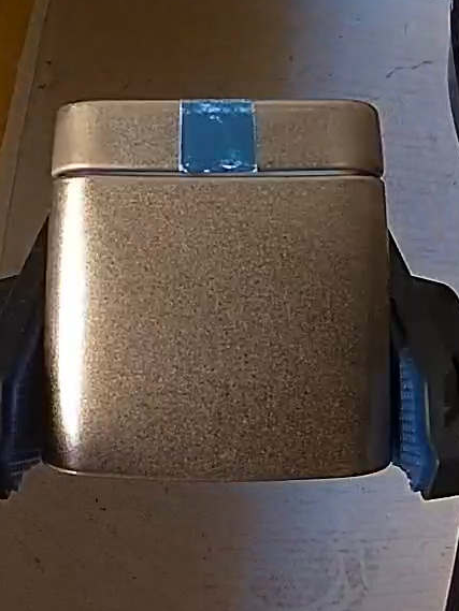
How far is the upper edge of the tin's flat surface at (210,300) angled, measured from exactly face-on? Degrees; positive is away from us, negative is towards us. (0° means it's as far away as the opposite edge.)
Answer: -2
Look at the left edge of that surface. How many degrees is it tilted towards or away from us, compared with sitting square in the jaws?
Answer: 0°
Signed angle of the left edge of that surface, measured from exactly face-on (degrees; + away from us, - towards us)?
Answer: -1
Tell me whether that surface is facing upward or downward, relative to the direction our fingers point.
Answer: Upward
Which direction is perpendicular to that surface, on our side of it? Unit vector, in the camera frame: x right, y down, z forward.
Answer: x=0.04, y=0.05, z=-1.00
